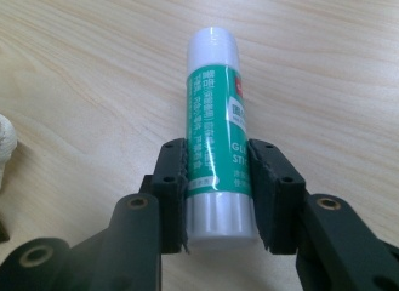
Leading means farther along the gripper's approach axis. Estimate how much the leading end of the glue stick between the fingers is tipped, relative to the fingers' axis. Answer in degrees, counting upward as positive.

45

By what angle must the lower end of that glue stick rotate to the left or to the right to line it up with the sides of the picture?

Turn it left by 1 degree

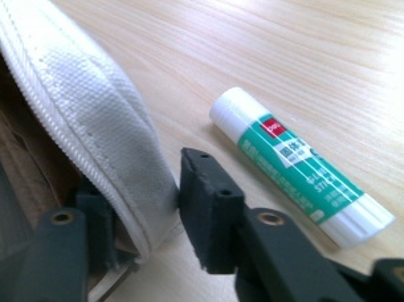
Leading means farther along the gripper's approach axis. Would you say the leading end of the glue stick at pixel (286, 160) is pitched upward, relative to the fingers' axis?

Yes

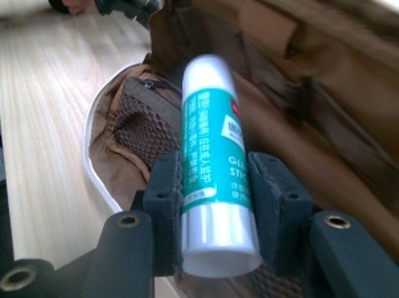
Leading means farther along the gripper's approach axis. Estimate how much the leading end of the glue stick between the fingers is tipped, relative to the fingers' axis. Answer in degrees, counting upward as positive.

37

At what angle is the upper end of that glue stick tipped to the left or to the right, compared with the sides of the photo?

Left by 2 degrees

